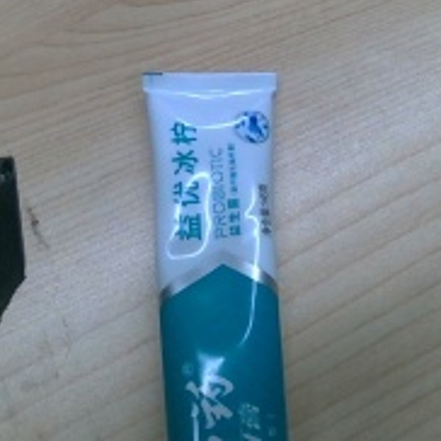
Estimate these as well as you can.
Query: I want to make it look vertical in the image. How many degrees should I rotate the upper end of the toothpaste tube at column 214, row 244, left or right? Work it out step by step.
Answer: Ends: upper column 200, row 70; lower column 229, row 440
Result: turn it 5 deg right
